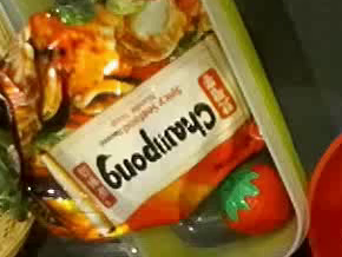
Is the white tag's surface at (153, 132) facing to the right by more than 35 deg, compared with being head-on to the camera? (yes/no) No
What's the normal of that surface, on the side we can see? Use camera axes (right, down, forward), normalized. (0.33, -0.09, -0.94)
